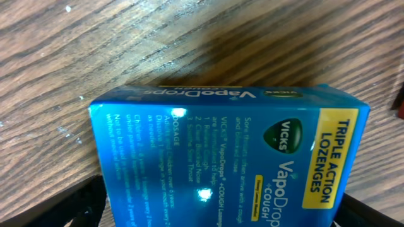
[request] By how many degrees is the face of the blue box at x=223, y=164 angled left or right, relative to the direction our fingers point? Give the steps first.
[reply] Normal (right, down, forward): x=-0.05, y=0.32, z=-0.94
Fingers: x=0.00, y=-0.42, z=0.91
Result: 3 degrees left
